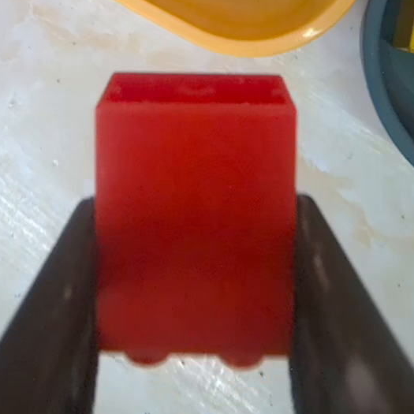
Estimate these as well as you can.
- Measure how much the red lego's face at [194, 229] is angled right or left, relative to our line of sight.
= 1 deg left
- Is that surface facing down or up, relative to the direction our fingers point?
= up
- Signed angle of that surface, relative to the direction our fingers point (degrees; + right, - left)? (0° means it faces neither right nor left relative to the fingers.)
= -2
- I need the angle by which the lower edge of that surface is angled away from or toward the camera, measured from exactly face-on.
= 27 deg away from the camera
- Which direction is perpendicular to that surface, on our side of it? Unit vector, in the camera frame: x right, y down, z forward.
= [0.01, 0.43, -0.90]
